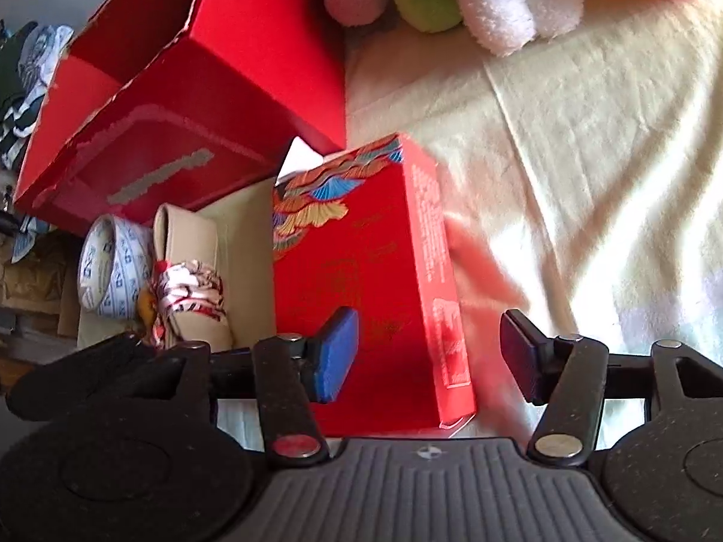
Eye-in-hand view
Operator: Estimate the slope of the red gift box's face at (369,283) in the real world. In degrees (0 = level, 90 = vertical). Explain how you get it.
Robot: Normal (right, down, forward): x=-0.54, y=-0.20, z=-0.82
Up: x=-0.54, y=-0.20, z=-0.82
Result: 0°.
